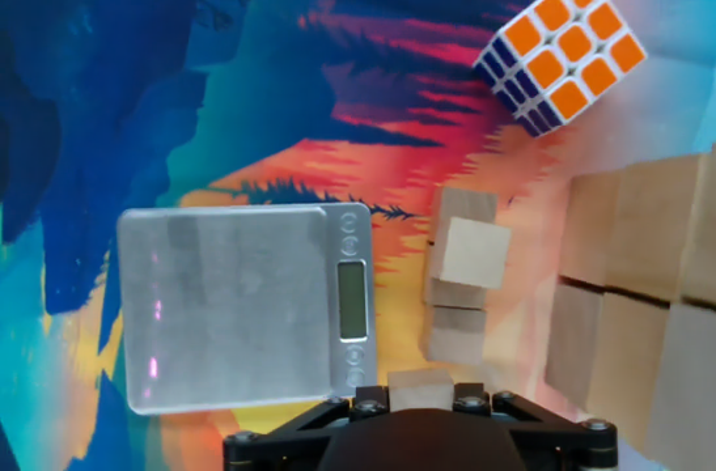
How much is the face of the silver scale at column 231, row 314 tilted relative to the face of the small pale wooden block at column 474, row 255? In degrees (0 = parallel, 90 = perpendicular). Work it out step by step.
Normal (right, down, forward): x=0.04, y=0.02, z=-1.00
Other normal: x=0.06, y=0.01, z=-1.00
Result: 1 degree.
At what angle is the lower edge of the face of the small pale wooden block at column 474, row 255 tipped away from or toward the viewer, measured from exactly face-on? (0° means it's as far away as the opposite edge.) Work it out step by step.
Normal (right, down, forward): x=0.06, y=0.01, z=-1.00
Result: 3 degrees away.
